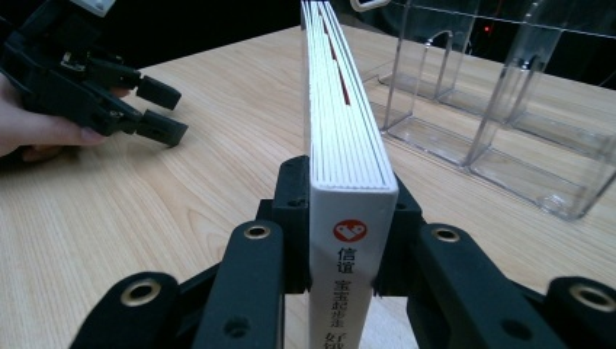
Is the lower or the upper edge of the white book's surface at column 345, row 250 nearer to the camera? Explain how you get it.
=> Normal (right, down, forward): [0.01, 0.53, -0.85]
Result: The upper edge.
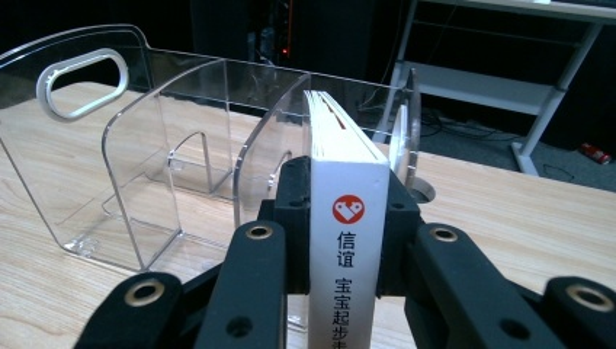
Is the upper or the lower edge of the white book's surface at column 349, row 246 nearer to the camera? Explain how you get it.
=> Normal (right, down, forward): [-0.01, 0.35, -0.94]
Result: The upper edge.
